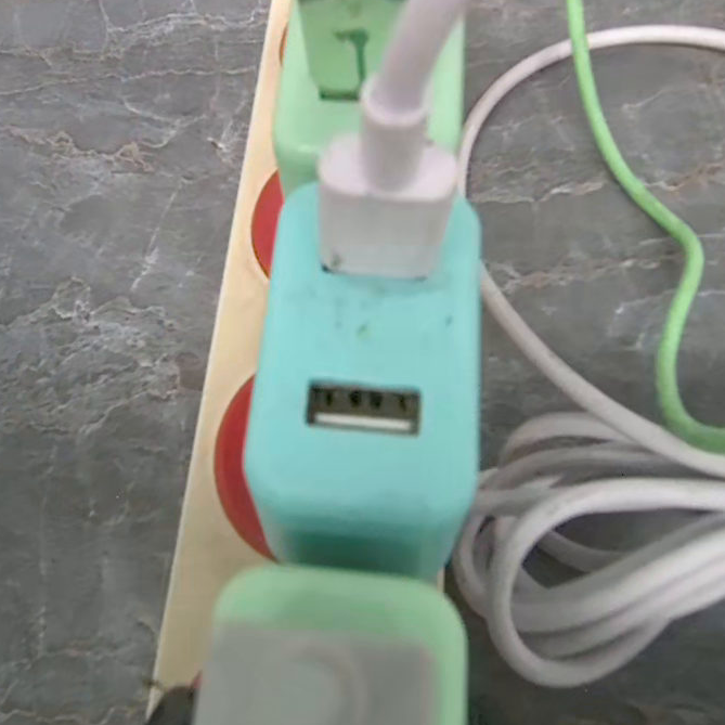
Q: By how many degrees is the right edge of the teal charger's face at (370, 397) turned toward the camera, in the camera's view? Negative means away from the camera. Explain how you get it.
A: Normal (right, down, forward): (-0.04, -0.30, -0.95)
Result: 2
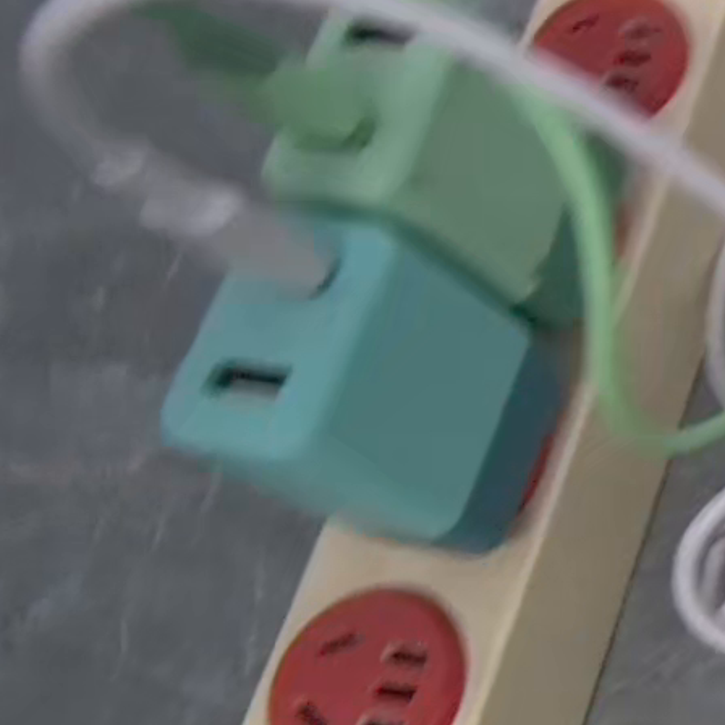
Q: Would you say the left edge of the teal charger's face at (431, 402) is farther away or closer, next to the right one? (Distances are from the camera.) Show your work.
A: Normal (right, down, forward): (0.67, 0.08, -0.73)
Result: closer
